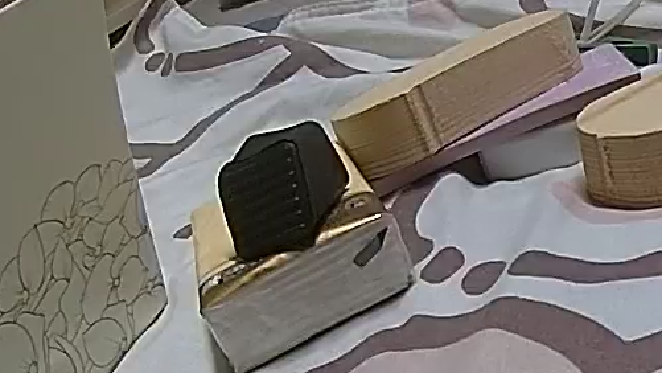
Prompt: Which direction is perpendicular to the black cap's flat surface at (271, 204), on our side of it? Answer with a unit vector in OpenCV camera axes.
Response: [-0.35, -0.01, -0.94]

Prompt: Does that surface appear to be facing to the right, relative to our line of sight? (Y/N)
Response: N

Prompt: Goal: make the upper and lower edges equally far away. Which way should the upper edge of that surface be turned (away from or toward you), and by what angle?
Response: Turn it away from me by 1 degree

